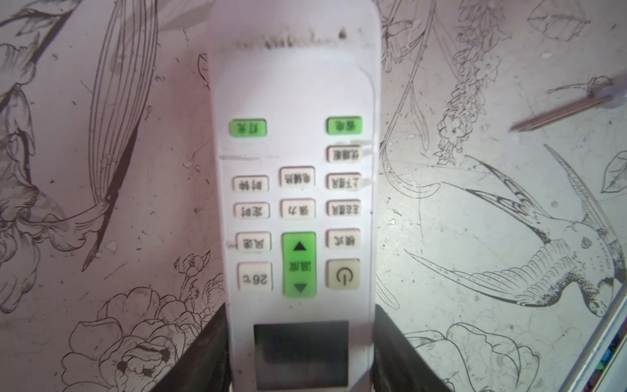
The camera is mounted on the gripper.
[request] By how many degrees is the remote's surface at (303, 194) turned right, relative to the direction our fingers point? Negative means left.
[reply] -1
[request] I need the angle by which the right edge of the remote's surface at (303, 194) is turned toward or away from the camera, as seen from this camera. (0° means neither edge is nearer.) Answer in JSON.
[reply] {"direction": "away", "degrees": 1}
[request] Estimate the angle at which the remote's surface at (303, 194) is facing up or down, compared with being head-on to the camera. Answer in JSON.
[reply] {"direction": "down", "degrees": 8}
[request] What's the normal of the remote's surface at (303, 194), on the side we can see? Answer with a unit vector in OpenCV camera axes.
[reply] (0.06, 0.14, -0.99)
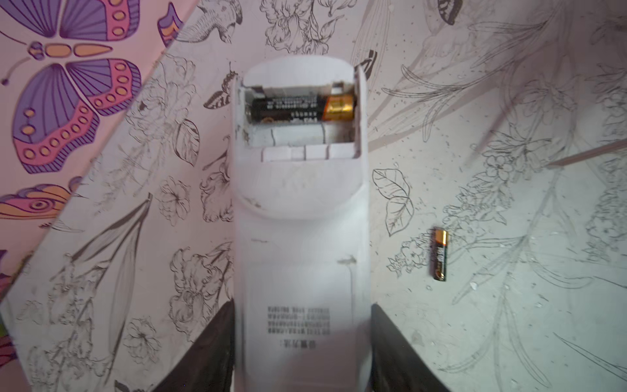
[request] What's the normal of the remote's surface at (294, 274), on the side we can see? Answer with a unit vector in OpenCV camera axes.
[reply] (-0.04, -0.05, -1.00)
